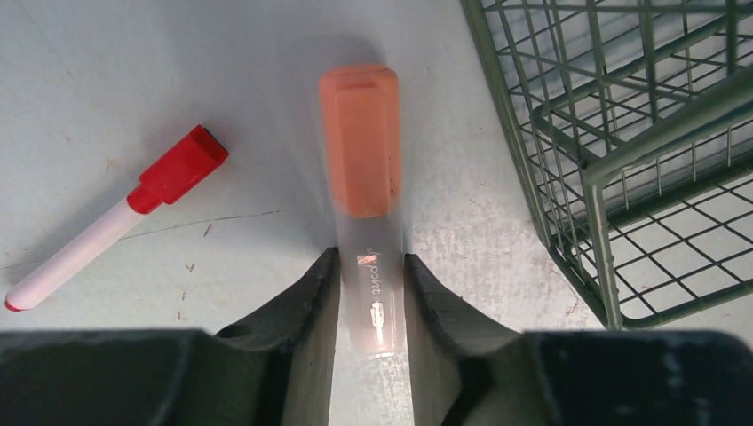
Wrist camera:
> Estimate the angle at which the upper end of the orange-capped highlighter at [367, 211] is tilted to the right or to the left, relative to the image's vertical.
Left by 4°.
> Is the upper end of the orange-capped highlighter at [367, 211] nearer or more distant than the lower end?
Nearer.
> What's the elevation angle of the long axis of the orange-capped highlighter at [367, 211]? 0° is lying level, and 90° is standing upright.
5°.
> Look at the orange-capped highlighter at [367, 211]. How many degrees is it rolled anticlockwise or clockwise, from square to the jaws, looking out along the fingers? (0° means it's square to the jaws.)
Anticlockwise by 2°.
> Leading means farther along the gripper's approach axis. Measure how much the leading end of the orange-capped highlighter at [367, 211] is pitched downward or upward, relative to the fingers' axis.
Up by 74°.
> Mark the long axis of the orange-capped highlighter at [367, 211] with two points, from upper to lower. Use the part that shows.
[358, 65] and [376, 356]
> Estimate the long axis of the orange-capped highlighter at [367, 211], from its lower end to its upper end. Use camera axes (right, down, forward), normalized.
[-0.04, -0.82, -0.57]
